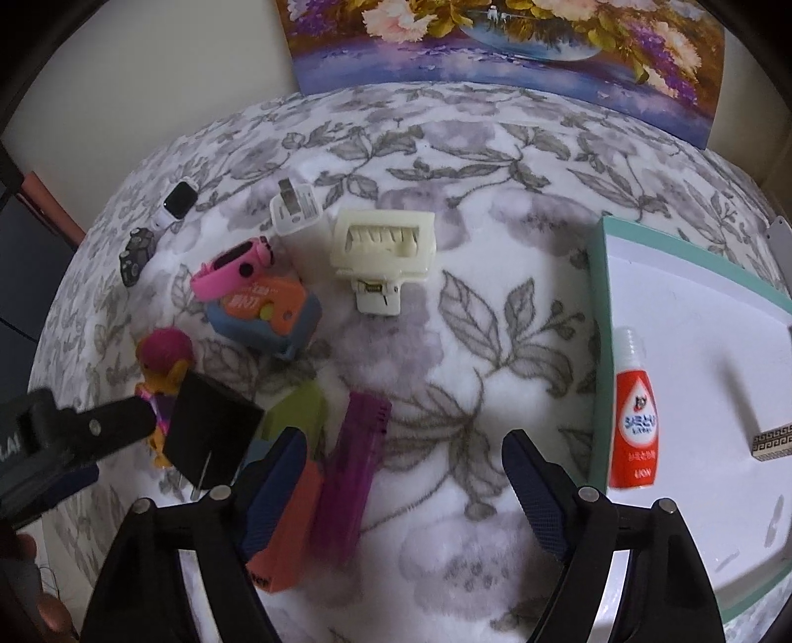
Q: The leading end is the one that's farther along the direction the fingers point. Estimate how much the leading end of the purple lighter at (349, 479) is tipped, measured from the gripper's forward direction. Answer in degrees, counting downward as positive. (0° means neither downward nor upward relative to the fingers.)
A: -56
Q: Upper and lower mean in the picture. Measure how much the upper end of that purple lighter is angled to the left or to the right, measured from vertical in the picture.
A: 16° to the right
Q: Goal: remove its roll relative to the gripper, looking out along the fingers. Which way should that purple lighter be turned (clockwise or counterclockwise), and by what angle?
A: Turn it 17° counterclockwise
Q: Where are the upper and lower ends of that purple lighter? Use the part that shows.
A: (373, 395) and (326, 562)
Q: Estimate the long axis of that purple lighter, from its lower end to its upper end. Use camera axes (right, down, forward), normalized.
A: (0.26, -0.88, 0.39)
